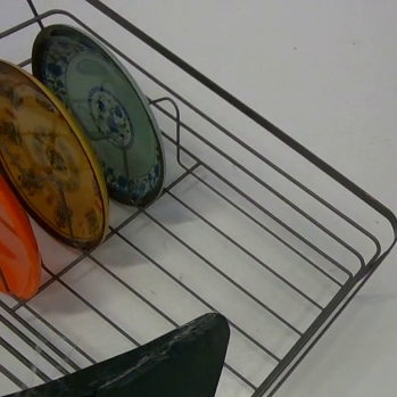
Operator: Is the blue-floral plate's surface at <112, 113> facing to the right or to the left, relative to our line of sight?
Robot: left
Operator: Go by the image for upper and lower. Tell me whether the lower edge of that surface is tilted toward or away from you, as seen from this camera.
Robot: away
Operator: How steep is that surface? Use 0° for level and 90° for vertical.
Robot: 63 deg
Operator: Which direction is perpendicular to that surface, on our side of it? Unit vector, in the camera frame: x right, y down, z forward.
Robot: (-0.46, 0.42, -0.78)
